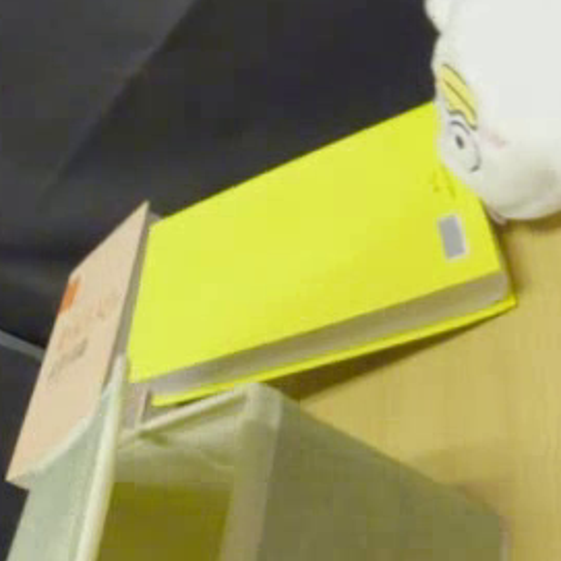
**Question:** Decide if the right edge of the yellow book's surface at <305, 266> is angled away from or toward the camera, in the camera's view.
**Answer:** Toward.

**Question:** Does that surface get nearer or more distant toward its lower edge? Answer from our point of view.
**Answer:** Nearer.

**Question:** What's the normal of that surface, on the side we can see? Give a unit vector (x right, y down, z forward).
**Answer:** x=-0.51, y=-0.54, z=-0.67

